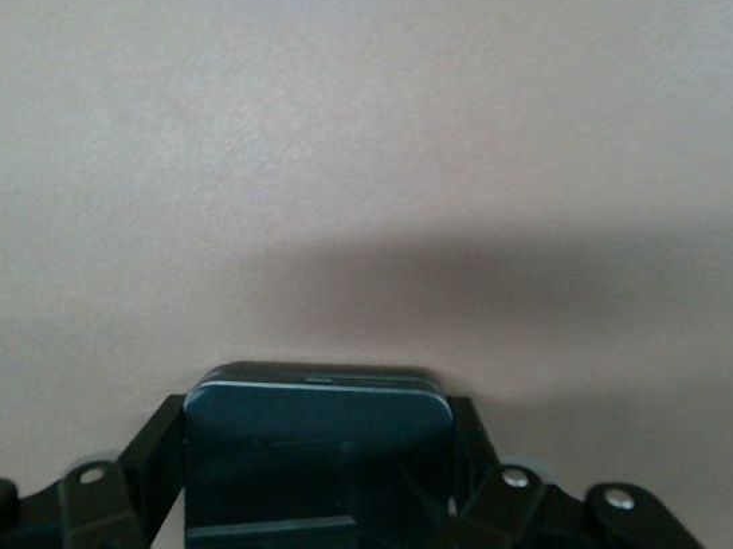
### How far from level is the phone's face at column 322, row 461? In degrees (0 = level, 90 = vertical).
2°

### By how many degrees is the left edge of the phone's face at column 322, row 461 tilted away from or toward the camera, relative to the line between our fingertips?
2° away

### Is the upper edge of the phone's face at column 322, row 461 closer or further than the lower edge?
closer

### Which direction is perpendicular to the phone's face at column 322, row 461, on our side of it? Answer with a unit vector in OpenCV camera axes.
[-0.01, 0.15, -0.99]

